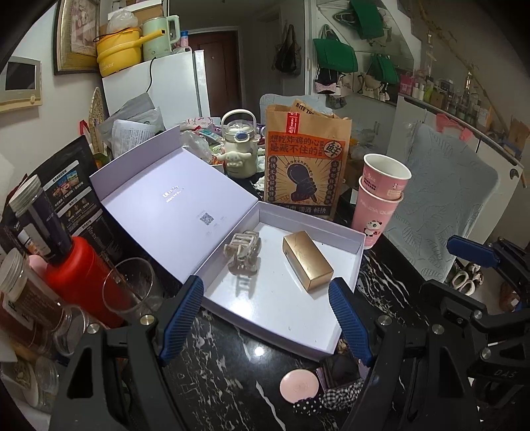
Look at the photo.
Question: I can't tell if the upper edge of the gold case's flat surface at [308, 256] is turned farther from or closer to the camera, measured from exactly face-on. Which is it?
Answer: Farther.

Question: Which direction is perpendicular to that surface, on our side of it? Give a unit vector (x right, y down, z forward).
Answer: (-0.02, -0.75, -0.66)

